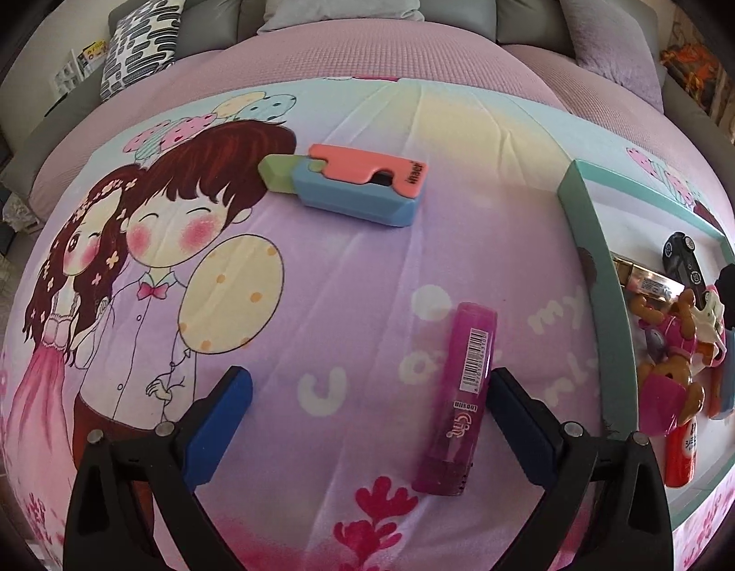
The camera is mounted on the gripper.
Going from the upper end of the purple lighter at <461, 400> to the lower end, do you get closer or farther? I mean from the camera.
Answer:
Closer
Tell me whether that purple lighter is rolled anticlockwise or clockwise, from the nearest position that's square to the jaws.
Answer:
Clockwise
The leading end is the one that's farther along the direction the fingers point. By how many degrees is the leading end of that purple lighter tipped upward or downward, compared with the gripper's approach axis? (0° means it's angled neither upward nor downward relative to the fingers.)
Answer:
49° up
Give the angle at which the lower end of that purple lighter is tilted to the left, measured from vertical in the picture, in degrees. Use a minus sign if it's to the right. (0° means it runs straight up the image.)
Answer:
12
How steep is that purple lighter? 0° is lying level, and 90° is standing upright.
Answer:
2°
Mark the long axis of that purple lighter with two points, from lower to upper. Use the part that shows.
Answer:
<436, 495> and <476, 303>
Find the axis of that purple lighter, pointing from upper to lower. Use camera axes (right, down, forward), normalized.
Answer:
x=-0.27, y=0.85, z=-0.44
